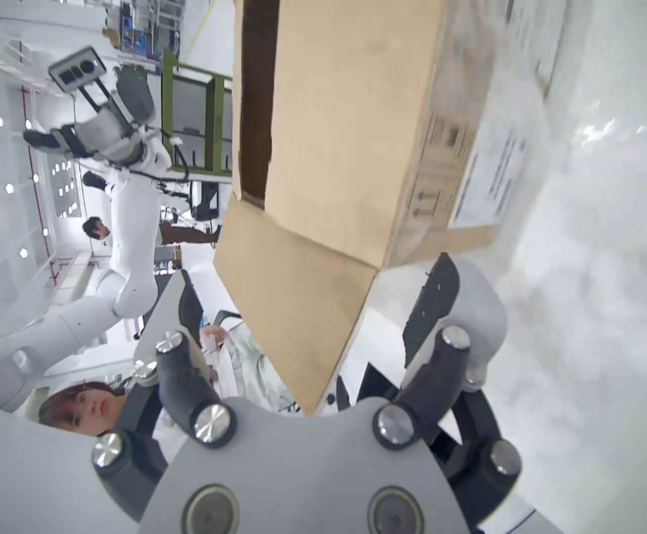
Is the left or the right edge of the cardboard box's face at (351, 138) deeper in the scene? The left edge.
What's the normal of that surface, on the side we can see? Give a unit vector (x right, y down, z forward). x=-0.74, y=0.19, z=-0.64
